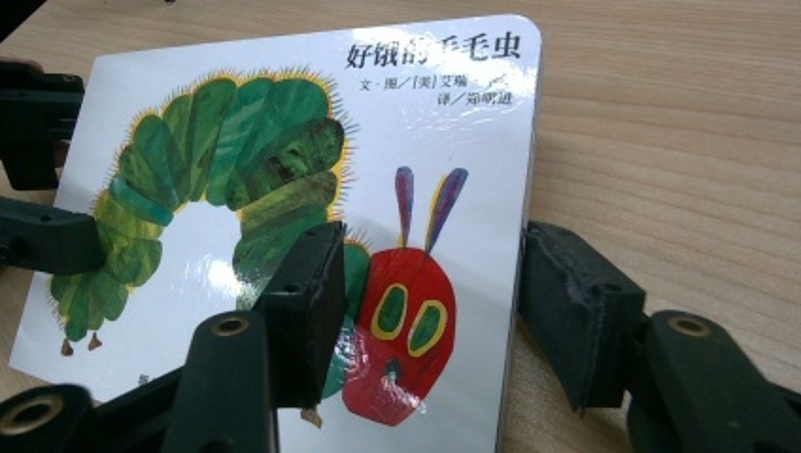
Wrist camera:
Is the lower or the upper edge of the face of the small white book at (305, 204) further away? upper
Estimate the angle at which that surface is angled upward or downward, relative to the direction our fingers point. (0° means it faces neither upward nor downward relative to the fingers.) up by 29 degrees
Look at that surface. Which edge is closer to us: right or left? right
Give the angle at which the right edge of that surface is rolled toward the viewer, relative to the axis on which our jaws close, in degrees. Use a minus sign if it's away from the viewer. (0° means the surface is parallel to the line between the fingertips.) 22
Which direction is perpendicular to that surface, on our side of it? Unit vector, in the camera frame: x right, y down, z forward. x=-0.36, y=-0.19, z=-0.91
